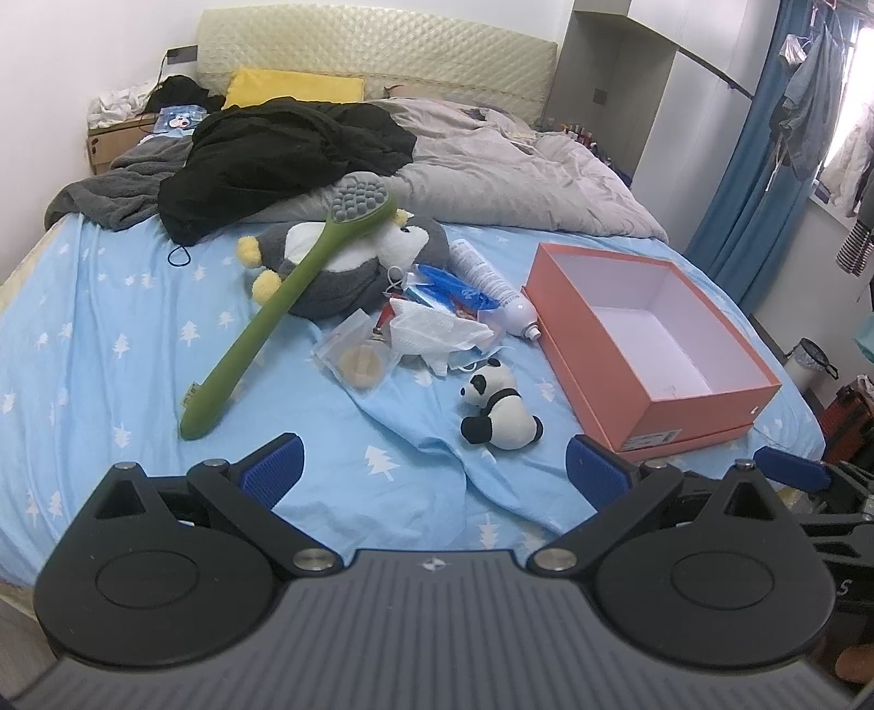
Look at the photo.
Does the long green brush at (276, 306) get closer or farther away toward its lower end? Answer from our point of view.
Closer.
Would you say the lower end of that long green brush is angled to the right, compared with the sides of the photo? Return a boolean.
False
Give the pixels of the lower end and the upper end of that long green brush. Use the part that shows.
(184, 439) and (383, 182)
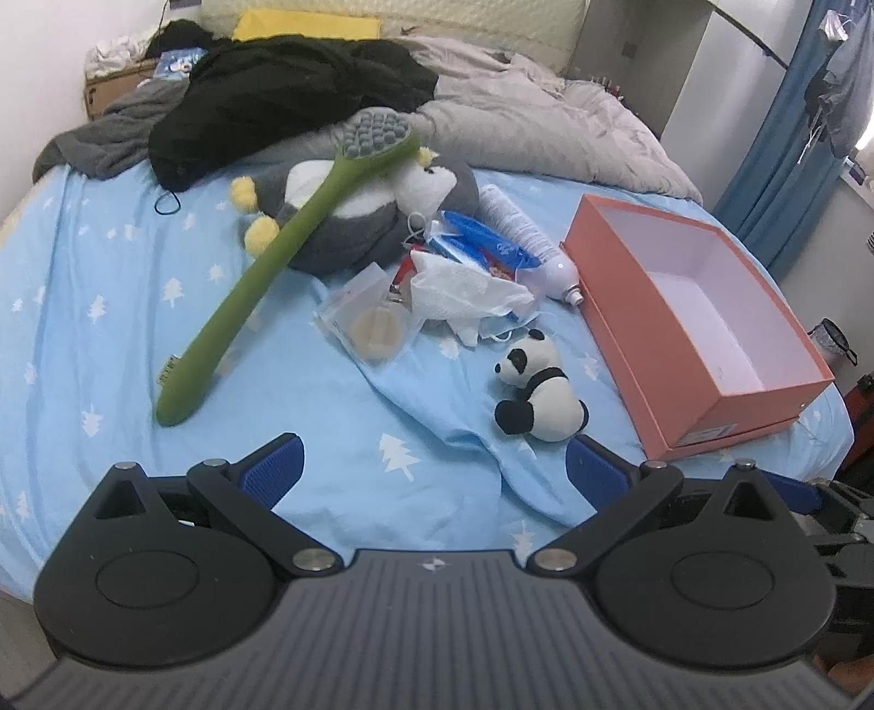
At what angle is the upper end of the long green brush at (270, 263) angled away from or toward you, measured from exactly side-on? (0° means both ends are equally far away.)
Away by 25°.
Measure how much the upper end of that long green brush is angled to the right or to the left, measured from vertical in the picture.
Right by 39°.
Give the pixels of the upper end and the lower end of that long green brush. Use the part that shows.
(404, 119) and (159, 424)
